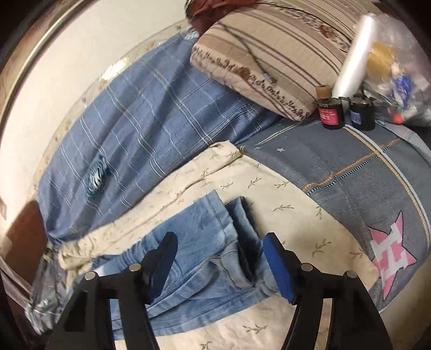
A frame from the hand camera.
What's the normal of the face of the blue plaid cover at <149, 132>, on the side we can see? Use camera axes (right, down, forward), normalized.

(-0.03, 0.10, -0.99)

